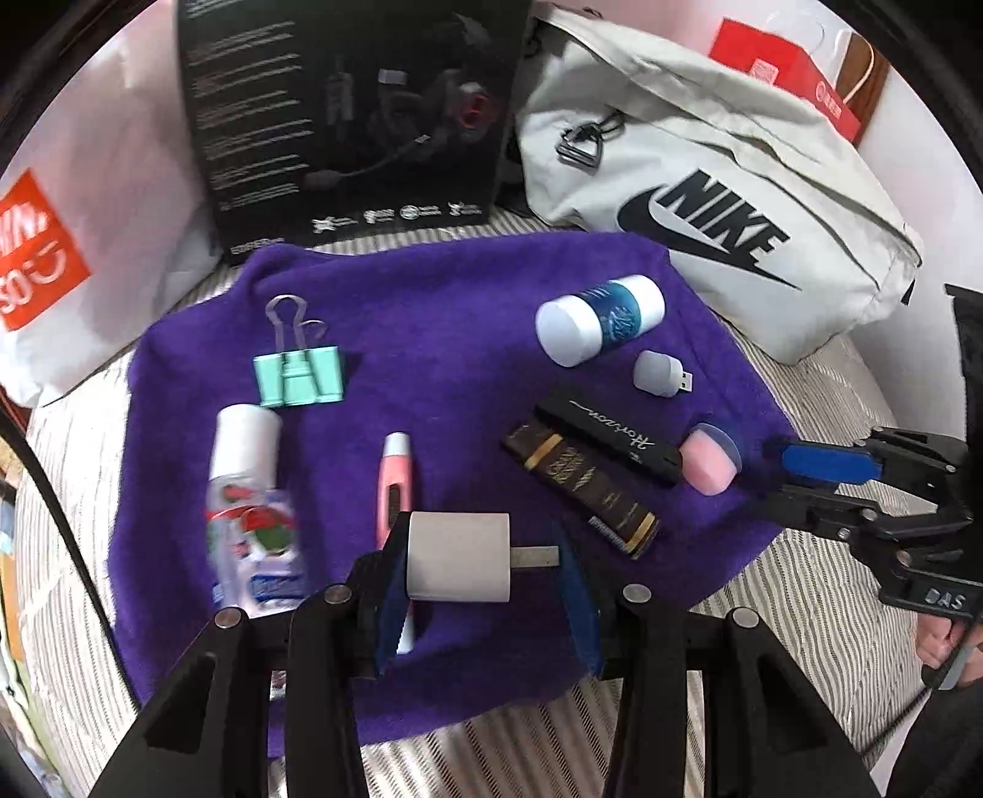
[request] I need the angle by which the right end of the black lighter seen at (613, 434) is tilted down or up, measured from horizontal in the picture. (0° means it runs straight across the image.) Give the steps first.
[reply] Ends: right (683, 476); left (542, 394)
Result: down by 30 degrees
